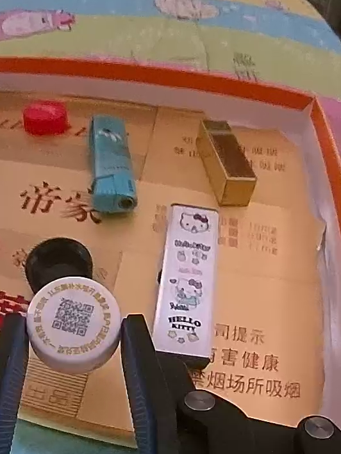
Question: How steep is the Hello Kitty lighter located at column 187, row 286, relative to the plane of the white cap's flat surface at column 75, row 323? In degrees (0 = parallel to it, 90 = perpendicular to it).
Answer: 3 degrees

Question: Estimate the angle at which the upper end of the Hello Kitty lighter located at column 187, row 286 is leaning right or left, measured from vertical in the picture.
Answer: right by 7 degrees

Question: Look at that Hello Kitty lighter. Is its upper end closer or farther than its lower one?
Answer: farther

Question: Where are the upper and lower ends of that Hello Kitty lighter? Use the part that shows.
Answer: column 195, row 205 and column 175, row 365

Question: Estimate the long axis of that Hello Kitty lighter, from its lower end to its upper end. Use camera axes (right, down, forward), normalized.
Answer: (0.11, -0.77, 0.62)

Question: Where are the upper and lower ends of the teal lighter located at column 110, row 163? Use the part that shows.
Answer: column 106, row 114 and column 114, row 213

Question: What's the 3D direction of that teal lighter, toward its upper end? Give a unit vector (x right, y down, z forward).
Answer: (-0.15, -0.71, 0.69)

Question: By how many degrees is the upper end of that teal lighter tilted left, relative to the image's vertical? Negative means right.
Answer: 5

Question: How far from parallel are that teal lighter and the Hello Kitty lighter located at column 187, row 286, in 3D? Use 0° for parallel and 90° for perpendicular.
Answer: 15 degrees

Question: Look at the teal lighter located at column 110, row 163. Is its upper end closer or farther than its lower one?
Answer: farther

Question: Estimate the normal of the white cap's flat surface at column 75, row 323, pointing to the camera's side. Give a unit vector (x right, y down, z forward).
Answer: (0.13, -0.57, -0.81)

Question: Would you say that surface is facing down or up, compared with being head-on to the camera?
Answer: up

